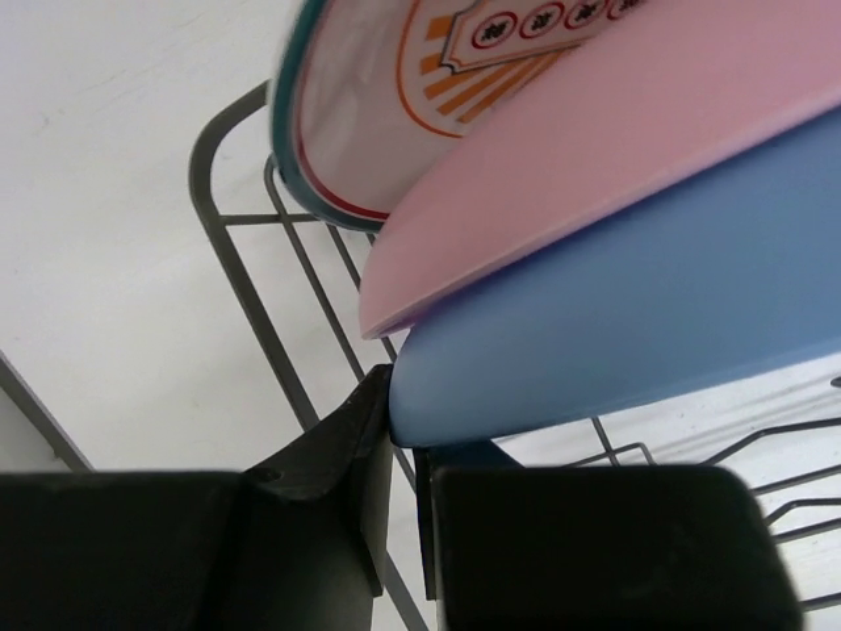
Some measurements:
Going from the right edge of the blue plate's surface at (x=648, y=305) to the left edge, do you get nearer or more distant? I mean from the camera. More distant
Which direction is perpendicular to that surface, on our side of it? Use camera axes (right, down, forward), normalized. x=-0.62, y=-0.06, z=-0.78
